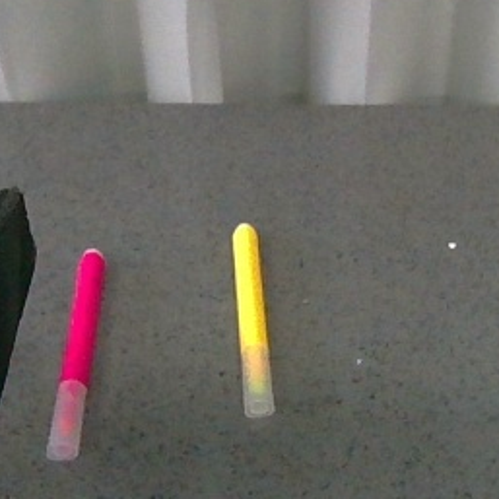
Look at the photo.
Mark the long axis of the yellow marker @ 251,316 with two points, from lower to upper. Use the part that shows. 261,416 and 243,224
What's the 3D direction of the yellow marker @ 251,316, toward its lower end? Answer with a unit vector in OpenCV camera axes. [0.08, 0.77, -0.63]
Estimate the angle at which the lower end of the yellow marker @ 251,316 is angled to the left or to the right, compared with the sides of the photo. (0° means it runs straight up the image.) 5° to the right
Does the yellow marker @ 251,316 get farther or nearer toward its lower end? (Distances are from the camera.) nearer
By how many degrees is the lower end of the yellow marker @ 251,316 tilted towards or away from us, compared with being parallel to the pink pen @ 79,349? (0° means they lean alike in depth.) 3° away from us
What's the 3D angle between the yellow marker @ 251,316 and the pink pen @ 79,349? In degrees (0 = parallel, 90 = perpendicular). 4°
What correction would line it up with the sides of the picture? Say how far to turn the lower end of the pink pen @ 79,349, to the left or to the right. turn it 9° to the right
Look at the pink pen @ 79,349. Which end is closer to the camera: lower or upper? the lower end
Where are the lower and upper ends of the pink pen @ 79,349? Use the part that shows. 61,460 and 95,249
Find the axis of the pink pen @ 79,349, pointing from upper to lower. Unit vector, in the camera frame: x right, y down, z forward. [0.04, 0.74, -0.67]
